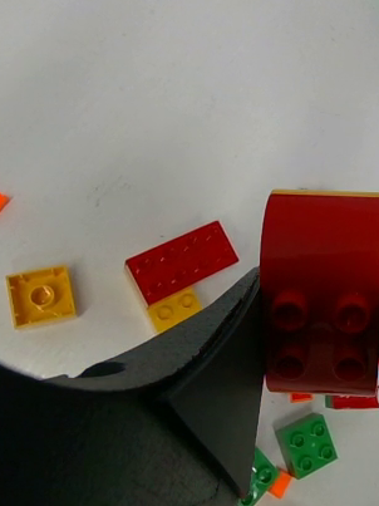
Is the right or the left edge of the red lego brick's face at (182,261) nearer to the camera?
The left edge
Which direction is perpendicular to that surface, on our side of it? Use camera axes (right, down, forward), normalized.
x=0.18, y=-0.15, z=-0.97
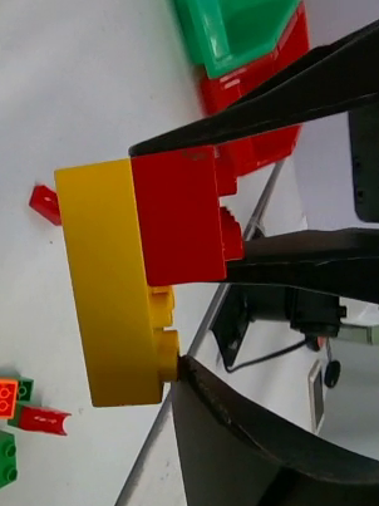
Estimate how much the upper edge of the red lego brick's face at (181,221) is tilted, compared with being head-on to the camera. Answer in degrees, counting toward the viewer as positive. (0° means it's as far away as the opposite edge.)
5
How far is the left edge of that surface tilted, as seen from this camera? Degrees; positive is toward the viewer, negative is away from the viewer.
0
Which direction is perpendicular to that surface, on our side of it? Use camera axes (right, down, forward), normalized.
x=0.02, y=0.16, z=-0.99
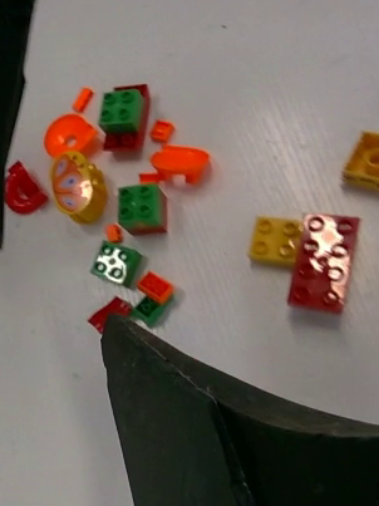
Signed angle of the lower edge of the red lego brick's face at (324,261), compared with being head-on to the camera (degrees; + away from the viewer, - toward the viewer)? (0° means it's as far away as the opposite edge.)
-14
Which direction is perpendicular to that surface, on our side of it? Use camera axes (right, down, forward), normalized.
x=-0.26, y=-0.25, z=-0.93
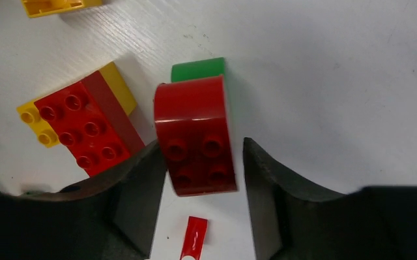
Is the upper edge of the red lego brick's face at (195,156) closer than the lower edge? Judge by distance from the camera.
Yes
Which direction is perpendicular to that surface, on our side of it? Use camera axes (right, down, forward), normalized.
x=-0.02, y=0.53, z=-0.85
